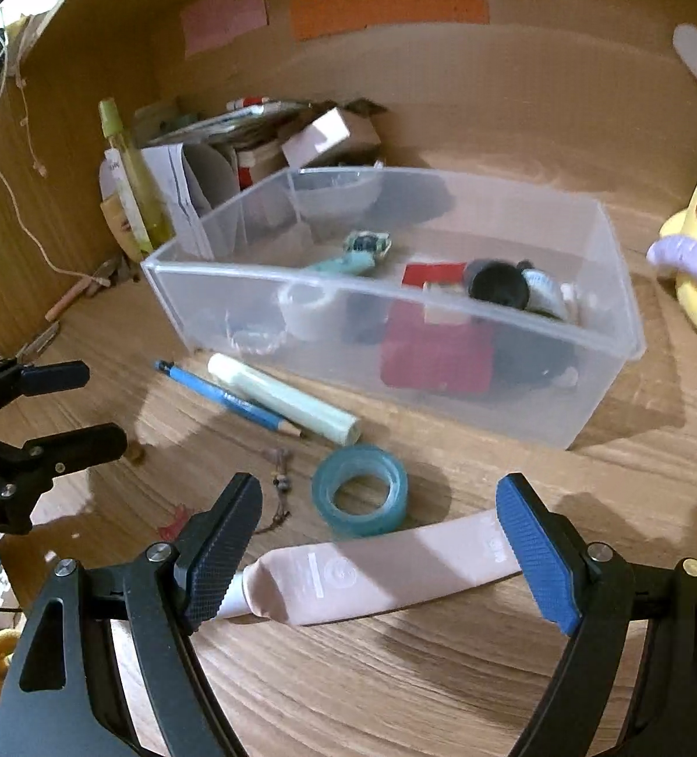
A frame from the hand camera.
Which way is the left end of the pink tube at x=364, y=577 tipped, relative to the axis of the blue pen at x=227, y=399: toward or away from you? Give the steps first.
Ends: left x=213, y=593; right x=511, y=539
Axis, right to left (right, down, forward): [-0.98, 0.17, -0.03]
Other ends: left x=155, y=362; right x=300, y=434
Other axis, right to left: [-0.85, -0.29, 0.45]
Result: toward me
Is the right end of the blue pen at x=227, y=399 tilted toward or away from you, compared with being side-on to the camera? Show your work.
Ends: right x=300, y=434; left x=155, y=362
Axis, left to right (right, down, forward): [0.85, 0.29, -0.45]
Result: toward me
